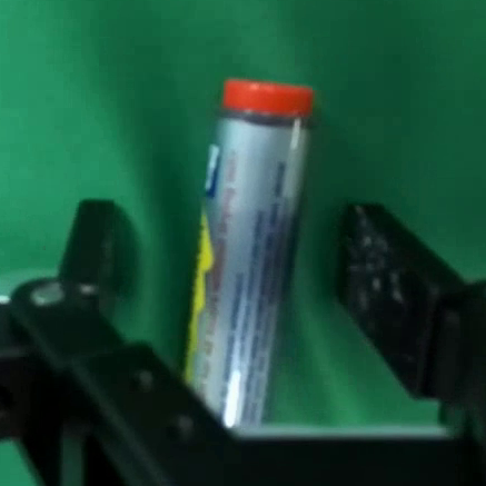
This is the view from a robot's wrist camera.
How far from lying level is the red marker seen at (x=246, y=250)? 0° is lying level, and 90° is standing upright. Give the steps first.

Ends: upper (x=271, y=82); lower (x=221, y=424)
Axis, lower to upper (right, down, forward): (0.15, -0.96, -0.25)
Up: (0.21, 0.26, -0.94)
Result: 1°

